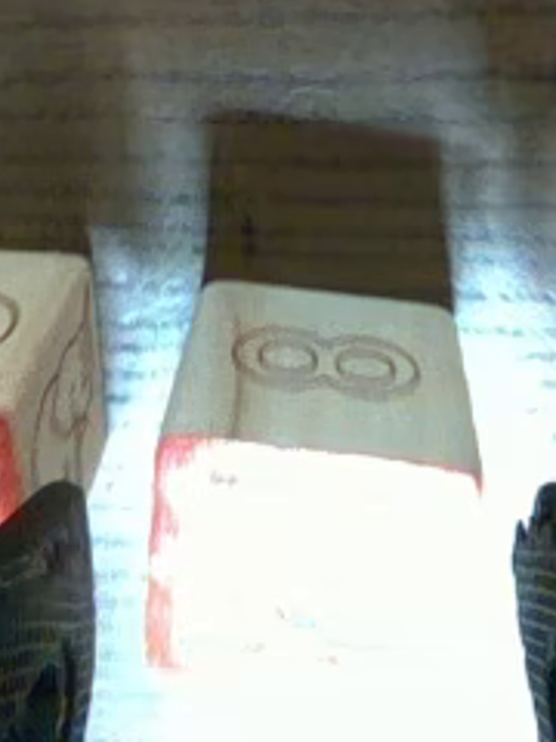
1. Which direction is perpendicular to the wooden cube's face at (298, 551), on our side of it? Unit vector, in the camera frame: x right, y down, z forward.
x=-0.05, y=0.50, z=-0.87
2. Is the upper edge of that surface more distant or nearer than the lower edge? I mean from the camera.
nearer
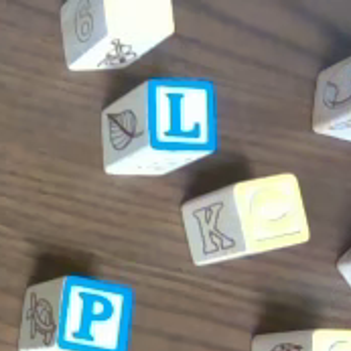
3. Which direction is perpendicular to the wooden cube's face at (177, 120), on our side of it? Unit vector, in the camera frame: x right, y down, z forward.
x=0.61, y=-0.26, z=-0.74
